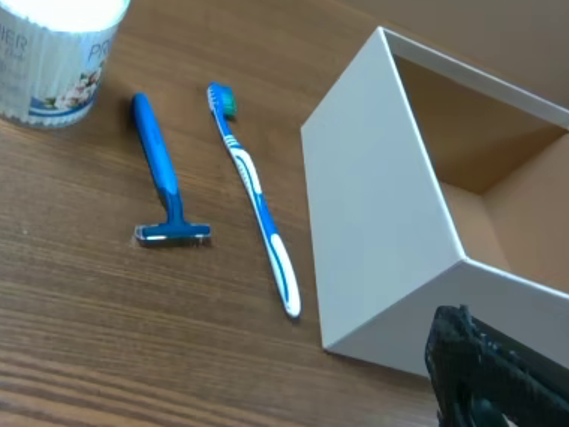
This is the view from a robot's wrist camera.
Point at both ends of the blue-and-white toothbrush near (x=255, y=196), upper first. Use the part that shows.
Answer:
(x=210, y=83) and (x=302, y=315)
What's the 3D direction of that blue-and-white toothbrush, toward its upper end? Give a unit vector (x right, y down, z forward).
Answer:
[-0.34, -0.82, 0.46]
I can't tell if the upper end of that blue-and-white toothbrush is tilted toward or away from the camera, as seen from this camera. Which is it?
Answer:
Away from the camera.
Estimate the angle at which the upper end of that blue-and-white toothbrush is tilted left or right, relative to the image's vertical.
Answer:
Left by 22°.
